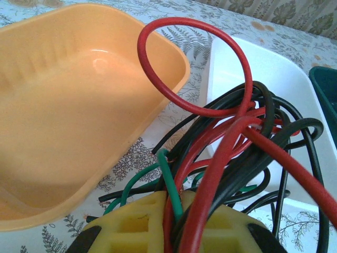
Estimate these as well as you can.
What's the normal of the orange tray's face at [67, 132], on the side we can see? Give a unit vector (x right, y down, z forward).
[0.28, -0.53, -0.80]
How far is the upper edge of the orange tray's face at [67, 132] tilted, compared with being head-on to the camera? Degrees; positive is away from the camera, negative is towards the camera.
31
